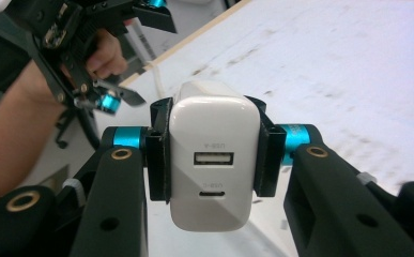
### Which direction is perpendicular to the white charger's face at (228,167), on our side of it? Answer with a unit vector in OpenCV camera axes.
x=0.07, y=0.29, z=-0.95

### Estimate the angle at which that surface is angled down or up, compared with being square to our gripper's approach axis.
1° up

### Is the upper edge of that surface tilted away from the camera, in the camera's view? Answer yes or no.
no

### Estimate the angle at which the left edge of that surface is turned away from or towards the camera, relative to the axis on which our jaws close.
1° away

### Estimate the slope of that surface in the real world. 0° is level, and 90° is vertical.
65°

